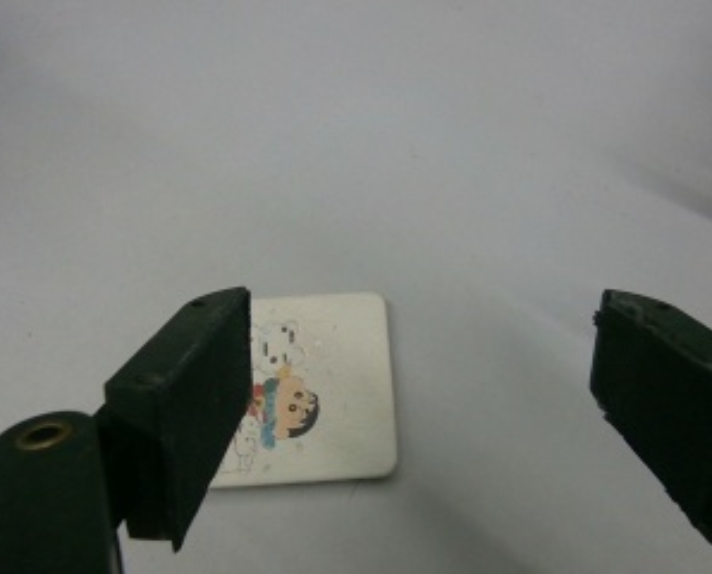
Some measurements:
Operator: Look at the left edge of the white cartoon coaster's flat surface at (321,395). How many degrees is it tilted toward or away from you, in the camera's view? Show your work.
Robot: Normal (right, down, forward): [-0.03, -0.51, -0.86]
Result: Away by 5 degrees
